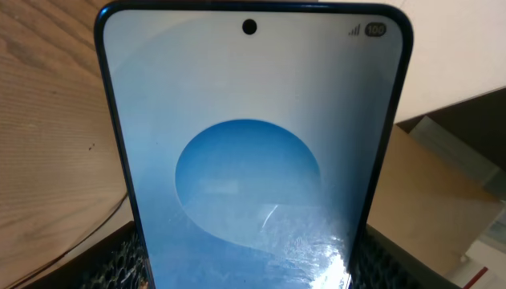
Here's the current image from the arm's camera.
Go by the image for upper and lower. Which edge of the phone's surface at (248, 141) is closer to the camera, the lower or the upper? The upper edge.
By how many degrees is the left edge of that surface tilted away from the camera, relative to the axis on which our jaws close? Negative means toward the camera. 3
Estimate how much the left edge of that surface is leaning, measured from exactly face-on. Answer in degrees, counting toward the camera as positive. -4
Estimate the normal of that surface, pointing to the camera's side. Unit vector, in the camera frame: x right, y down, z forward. [-0.05, 0.40, -0.92]
